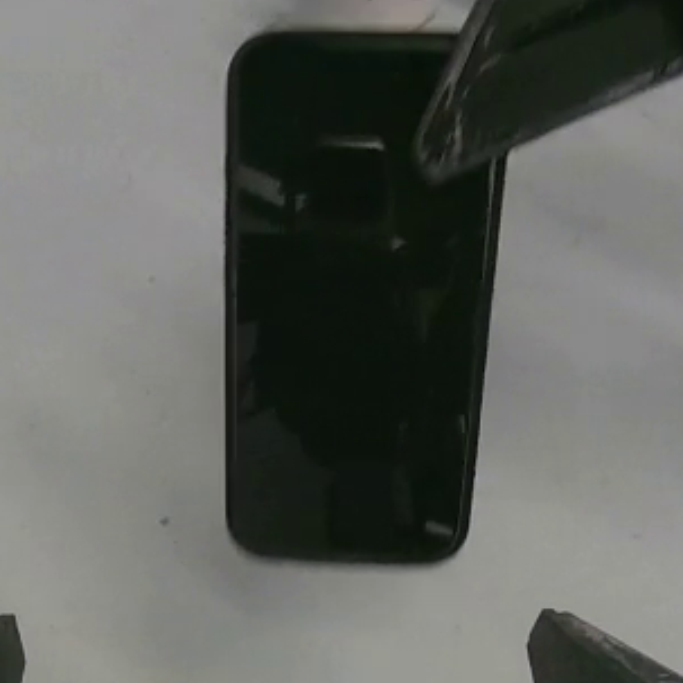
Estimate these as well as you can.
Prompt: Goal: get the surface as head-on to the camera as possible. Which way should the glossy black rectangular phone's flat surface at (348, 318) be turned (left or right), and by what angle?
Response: Turn it 6° left

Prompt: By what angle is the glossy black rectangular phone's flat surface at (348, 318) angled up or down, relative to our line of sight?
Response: 4° down

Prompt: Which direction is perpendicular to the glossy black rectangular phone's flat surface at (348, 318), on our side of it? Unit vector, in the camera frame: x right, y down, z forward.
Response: x=0.10, y=0.09, z=-0.99

